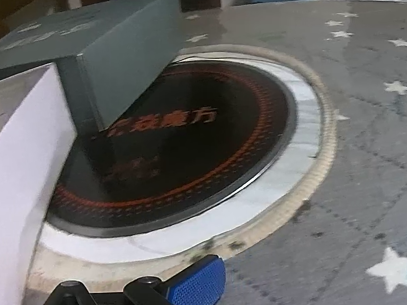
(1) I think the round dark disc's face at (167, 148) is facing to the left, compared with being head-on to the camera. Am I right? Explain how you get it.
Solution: Normal (right, down, forward): [-0.21, -0.79, -0.58]
Result: yep
